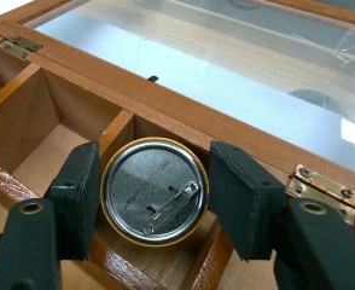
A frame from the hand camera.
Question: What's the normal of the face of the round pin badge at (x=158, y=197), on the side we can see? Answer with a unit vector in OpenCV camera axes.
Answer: [0.11, -0.20, -0.97]

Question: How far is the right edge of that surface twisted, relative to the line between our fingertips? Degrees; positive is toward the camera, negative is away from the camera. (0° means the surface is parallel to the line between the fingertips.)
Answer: 4

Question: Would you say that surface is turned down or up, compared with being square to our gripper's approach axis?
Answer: up

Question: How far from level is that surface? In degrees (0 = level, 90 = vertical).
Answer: 18 deg

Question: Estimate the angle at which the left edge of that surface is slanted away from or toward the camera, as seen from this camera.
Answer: toward by 2 deg

